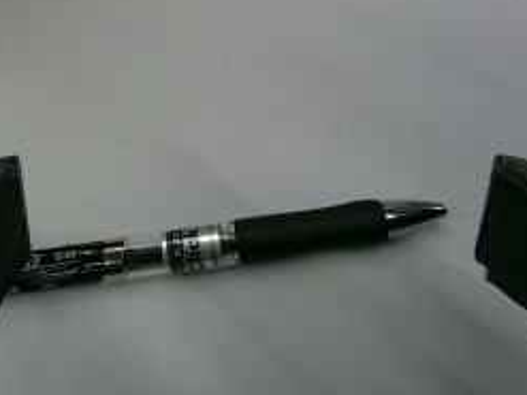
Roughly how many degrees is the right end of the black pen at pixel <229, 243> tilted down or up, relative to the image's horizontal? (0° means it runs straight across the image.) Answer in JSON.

{"direction": "up", "degrees": 9}

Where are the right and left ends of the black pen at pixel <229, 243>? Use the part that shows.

<445, 208> and <15, 276>

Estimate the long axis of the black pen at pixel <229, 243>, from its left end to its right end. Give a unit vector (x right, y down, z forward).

x=0.99, y=-0.17, z=0.01

